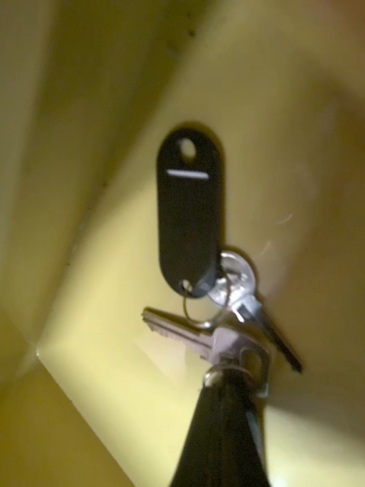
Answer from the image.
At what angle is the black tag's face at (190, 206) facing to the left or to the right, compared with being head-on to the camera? 32 degrees left
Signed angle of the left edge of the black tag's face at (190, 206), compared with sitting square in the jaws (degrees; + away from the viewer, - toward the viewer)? 25
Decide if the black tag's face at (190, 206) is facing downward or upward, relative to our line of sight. down
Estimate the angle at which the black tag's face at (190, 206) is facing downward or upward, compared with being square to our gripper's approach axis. 7 degrees up
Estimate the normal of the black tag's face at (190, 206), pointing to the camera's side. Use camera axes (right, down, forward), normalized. (-0.53, 0.30, -0.79)
